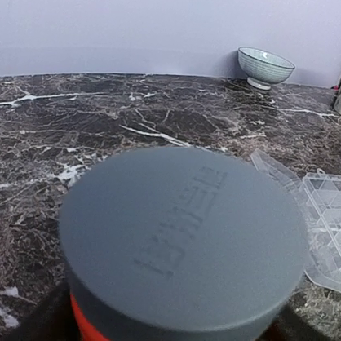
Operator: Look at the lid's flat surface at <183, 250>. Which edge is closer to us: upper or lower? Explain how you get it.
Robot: Normal (right, down, forward): (0.11, -0.66, -0.74)
Result: the lower edge
